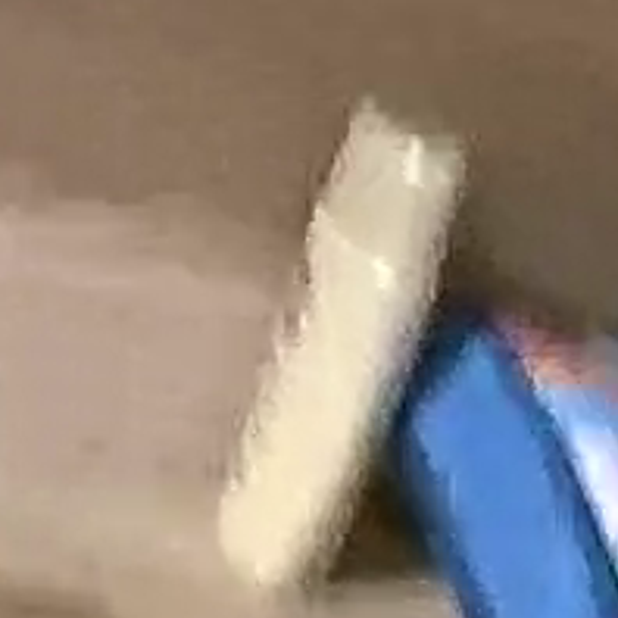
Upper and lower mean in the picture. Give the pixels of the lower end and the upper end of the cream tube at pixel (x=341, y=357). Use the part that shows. (x=255, y=596) and (x=418, y=116)
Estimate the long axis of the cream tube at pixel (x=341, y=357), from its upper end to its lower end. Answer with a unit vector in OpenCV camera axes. (-0.31, 0.88, 0.35)
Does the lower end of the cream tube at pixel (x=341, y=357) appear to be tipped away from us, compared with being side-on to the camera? yes
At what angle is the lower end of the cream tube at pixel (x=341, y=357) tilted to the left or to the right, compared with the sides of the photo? 19 degrees to the left
